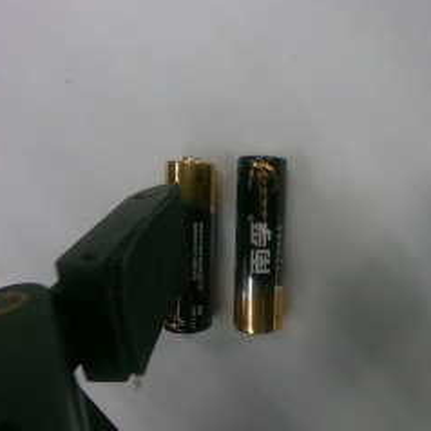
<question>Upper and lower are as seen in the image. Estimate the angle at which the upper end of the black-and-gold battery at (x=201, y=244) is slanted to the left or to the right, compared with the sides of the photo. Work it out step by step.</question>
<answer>Ends: upper (x=203, y=158); lower (x=199, y=332)
Result: to the right by 1 degree</answer>
